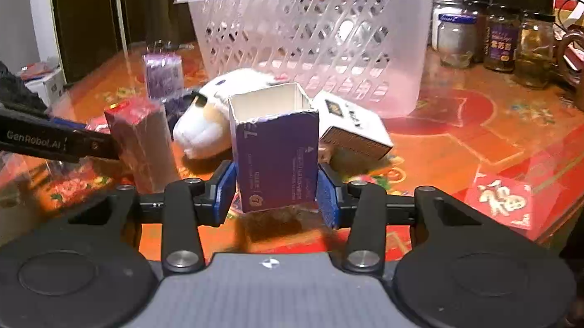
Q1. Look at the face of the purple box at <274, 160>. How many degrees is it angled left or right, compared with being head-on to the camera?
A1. right by 8 deg

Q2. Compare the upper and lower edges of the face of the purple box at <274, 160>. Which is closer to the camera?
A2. the upper edge

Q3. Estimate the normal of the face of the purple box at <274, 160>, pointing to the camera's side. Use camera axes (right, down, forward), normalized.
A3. [0.18, 0.46, -0.87]

